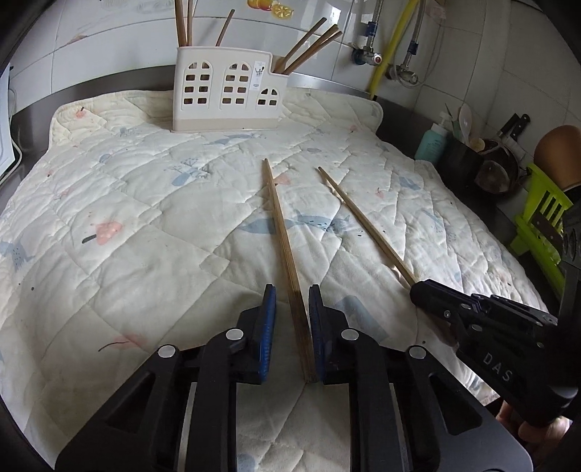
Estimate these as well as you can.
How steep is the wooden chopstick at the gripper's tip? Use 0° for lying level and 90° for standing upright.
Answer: 0°.
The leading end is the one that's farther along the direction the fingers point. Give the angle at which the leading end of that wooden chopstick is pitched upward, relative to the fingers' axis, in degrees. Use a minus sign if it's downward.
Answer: 29
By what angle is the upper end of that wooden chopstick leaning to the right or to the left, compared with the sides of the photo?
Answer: 12° left.
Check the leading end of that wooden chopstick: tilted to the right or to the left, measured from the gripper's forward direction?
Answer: Left.
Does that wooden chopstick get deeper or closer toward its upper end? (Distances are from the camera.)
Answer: Deeper.
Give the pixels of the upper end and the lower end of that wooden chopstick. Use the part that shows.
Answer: x=267, y=158 and x=314, y=382
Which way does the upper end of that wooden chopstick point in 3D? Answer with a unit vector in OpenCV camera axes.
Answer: [-0.17, -0.69, 0.70]
